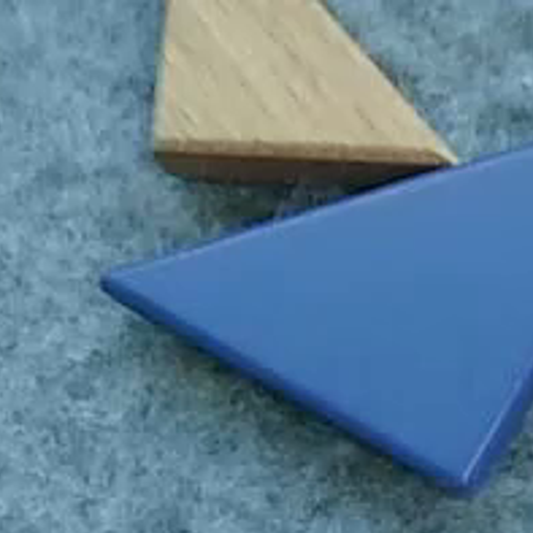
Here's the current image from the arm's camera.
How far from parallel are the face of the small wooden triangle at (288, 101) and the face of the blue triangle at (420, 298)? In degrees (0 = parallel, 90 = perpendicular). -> 2°
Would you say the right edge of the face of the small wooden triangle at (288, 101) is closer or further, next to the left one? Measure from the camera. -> Closer
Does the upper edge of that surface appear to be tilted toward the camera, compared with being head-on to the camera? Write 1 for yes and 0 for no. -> 0
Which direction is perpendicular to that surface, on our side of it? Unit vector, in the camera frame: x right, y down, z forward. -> x=-0.22, y=-0.36, z=-0.91
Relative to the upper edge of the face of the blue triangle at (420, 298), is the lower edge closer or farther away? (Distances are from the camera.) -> Closer
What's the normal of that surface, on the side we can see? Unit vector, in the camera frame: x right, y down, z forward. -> x=-0.24, y=-0.35, z=-0.91
